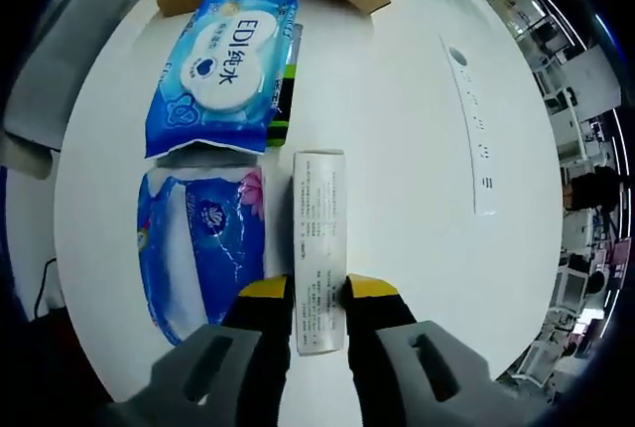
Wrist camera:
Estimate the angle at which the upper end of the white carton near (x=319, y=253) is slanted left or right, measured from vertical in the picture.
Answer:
0°
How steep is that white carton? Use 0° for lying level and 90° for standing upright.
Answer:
1°
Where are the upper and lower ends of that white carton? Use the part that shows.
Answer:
(x=318, y=151) and (x=319, y=354)
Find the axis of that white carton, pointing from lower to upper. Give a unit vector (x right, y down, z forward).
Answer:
(0.00, -1.00, 0.03)
